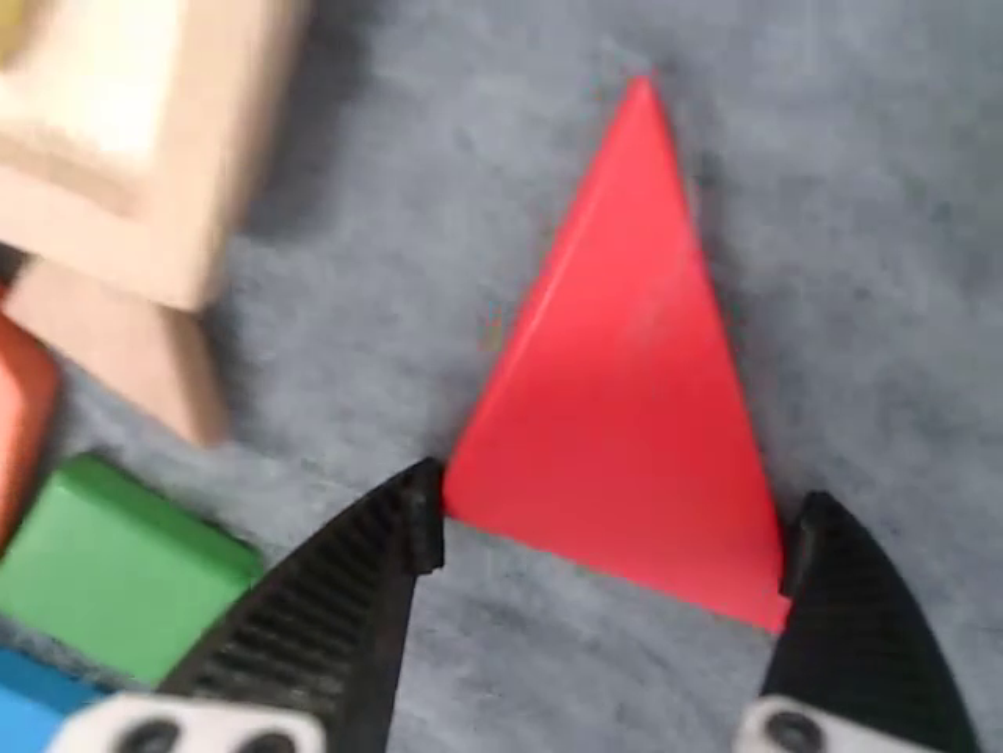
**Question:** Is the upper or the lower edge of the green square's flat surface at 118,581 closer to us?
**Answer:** upper

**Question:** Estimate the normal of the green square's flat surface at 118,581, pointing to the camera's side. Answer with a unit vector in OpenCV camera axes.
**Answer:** (-0.07, 0.45, -0.89)

